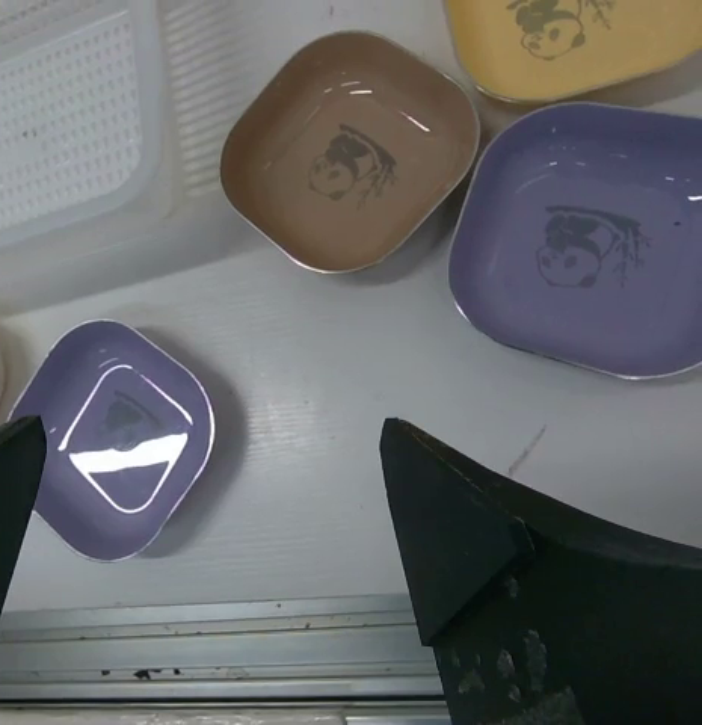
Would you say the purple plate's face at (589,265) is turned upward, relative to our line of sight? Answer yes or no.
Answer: Yes.
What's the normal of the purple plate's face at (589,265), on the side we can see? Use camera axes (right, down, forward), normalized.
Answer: x=-0.14, y=-0.13, z=-0.98
